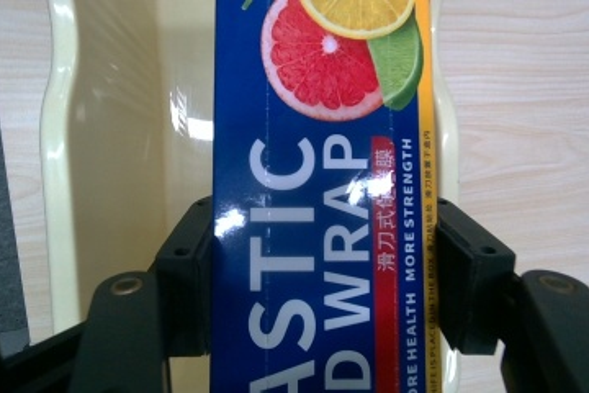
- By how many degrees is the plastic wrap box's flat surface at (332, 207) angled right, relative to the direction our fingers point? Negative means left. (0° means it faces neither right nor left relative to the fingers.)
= 2
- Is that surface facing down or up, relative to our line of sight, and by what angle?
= 2° up
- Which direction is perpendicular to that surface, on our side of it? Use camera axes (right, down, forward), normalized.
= [0.06, -0.07, -1.00]
